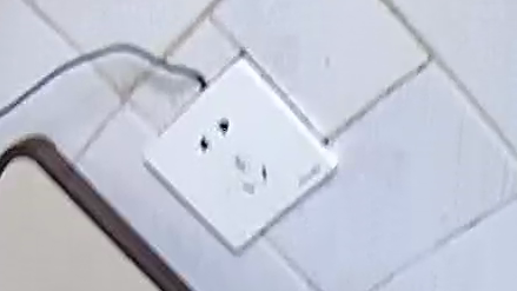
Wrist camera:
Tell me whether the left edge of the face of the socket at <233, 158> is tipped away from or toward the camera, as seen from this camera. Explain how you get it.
Normal (right, down, forward): x=-0.38, y=0.36, z=-0.85
Result: Away.
